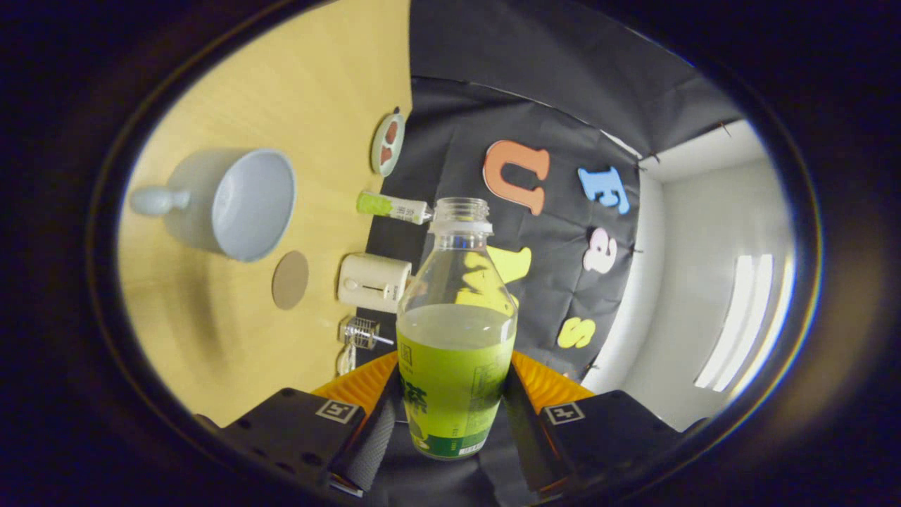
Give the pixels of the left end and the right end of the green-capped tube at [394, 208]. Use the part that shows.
[356, 200] and [432, 216]
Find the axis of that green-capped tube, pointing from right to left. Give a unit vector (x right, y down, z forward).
[-0.95, -0.23, -0.21]
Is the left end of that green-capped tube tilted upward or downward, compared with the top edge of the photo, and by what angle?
12 degrees upward.
